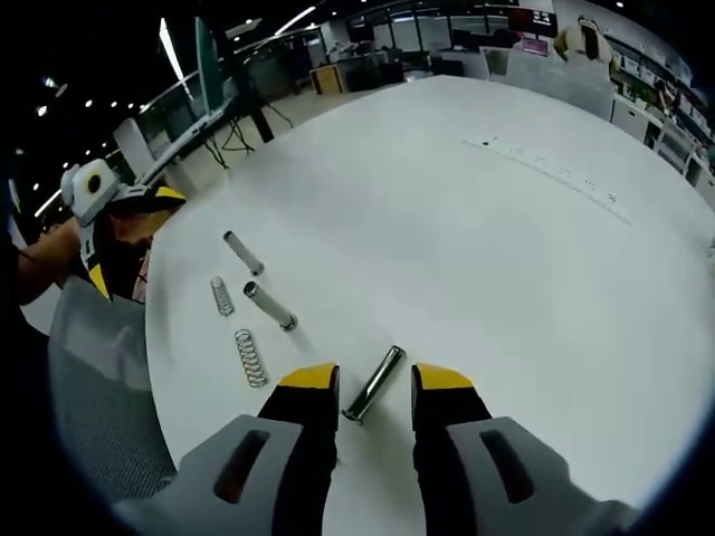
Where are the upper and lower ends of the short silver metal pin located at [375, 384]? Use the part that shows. [399, 347] and [350, 420]
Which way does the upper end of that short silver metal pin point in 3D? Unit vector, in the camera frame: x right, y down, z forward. [0.56, -0.67, 0.48]
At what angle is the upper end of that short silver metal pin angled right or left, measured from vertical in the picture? right by 34 deg
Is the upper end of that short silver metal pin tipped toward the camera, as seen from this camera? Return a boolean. false
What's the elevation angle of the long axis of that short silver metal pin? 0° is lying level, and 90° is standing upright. 6 deg
